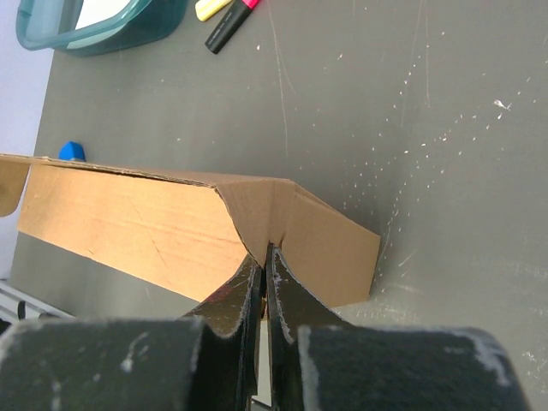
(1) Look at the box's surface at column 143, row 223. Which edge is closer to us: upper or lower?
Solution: Lower
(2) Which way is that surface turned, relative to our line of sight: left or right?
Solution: Left
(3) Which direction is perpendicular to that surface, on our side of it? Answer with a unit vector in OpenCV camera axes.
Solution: x=-0.49, y=-0.19, z=-0.85
